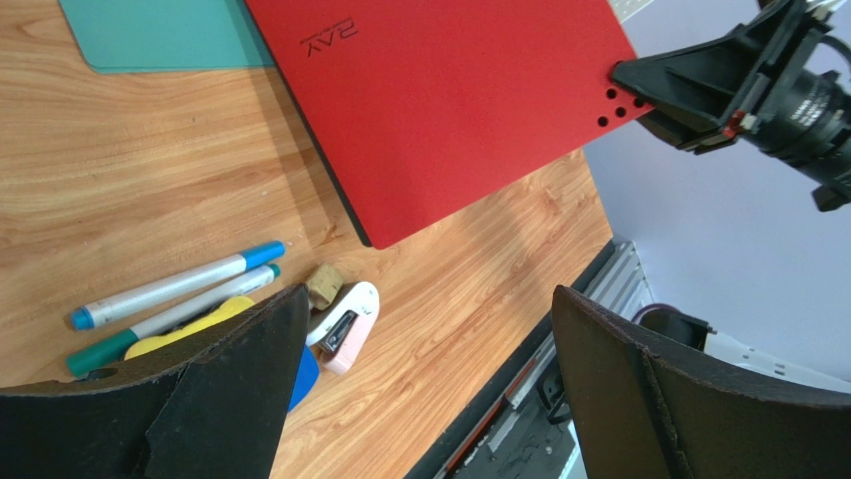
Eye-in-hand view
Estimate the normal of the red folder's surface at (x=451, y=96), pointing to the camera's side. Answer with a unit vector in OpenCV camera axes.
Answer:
(-0.06, 0.02, -1.00)
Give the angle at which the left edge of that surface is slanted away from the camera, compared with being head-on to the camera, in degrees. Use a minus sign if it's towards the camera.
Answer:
0
